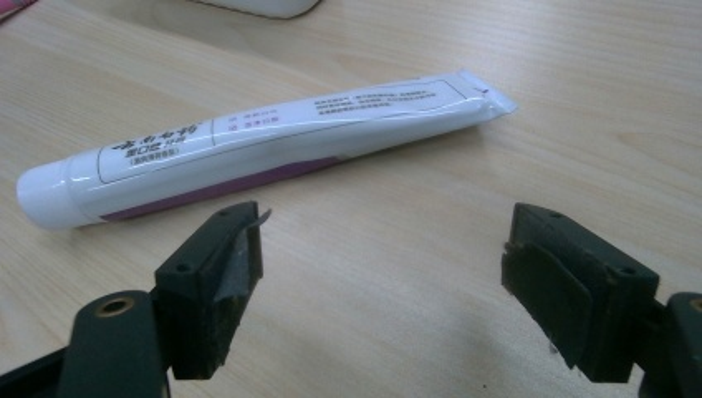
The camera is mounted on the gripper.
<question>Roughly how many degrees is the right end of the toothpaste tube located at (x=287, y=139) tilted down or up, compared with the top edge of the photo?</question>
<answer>up by 13°</answer>
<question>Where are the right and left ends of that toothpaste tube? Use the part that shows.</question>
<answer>(x=513, y=87) and (x=19, y=202)</answer>
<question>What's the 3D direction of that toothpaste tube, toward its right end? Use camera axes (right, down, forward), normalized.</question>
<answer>(0.96, -0.24, 0.11)</answer>
